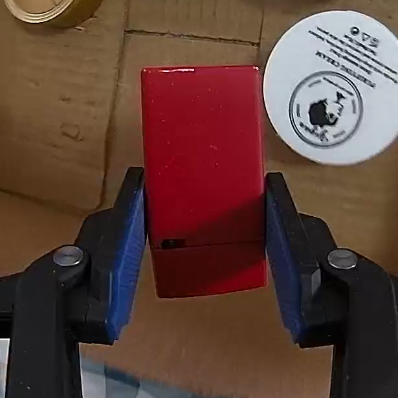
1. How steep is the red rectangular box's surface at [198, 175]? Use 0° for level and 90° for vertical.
18 deg
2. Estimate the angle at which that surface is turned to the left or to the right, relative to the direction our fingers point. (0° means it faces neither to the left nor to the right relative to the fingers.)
Right by 3 deg
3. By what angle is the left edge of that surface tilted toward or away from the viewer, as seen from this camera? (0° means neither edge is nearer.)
Toward by 3 deg
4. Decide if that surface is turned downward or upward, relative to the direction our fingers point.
Up
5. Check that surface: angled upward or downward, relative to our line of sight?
Down
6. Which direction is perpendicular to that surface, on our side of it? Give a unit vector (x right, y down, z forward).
x=0.05, y=0.28, z=-0.96
